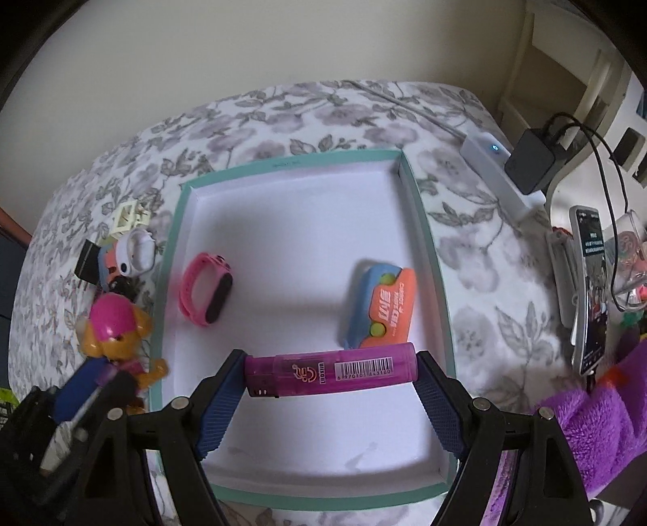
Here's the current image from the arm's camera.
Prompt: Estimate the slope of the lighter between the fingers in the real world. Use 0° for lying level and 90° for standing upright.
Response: 5 deg.

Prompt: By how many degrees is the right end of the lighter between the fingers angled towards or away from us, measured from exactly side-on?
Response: 1 deg away.

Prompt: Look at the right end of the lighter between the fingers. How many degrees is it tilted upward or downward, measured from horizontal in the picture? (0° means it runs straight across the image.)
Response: 7 deg up.

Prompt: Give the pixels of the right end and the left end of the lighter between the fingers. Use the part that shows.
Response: x=416, y=359 and x=243, y=379

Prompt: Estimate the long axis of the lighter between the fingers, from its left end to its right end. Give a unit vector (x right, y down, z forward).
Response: x=0.99, y=-0.10, z=0.04

